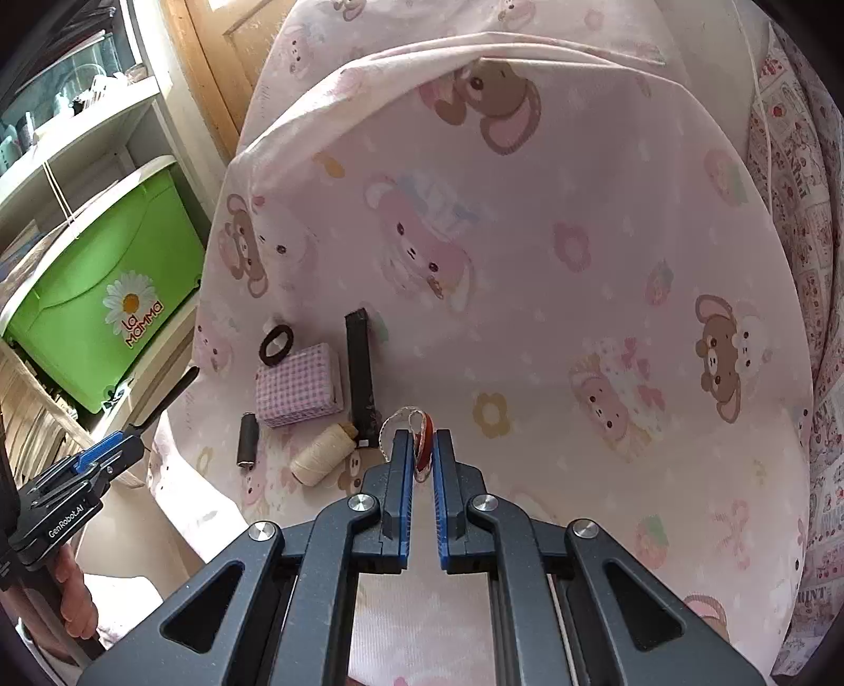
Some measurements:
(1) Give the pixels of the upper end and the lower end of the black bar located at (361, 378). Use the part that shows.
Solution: (355, 309) and (368, 448)
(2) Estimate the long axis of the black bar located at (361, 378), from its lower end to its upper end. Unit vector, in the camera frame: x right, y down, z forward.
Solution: x=-0.14, y=-0.95, z=0.29
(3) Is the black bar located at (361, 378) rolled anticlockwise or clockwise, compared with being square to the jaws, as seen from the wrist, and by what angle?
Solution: 9° anticlockwise
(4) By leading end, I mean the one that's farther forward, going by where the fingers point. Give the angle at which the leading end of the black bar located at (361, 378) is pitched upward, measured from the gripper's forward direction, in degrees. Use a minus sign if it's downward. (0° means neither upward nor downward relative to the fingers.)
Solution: 61
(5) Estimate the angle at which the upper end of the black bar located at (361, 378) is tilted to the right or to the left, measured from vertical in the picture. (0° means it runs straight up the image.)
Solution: 6° to the left
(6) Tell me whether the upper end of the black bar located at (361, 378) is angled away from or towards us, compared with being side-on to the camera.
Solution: away from us
